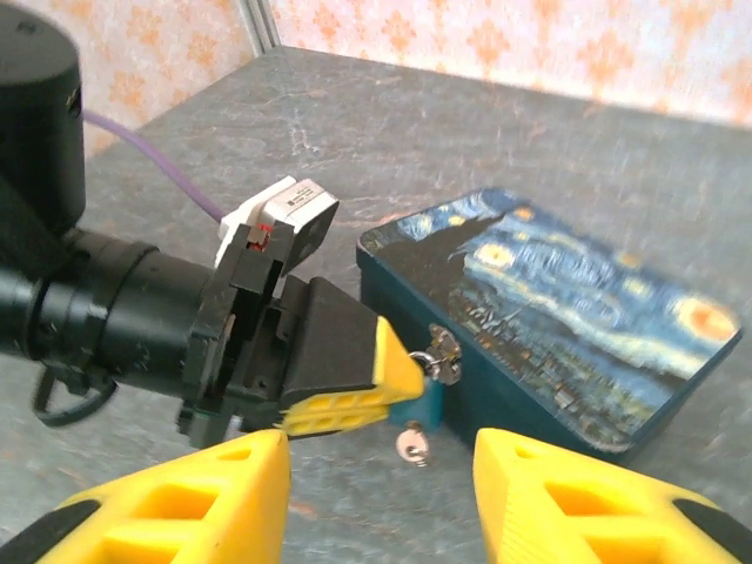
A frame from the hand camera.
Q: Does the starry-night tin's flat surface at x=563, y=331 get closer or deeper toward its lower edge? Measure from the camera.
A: closer
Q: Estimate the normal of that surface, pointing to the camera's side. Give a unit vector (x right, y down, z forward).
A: x=-0.04, y=-0.72, z=-0.69
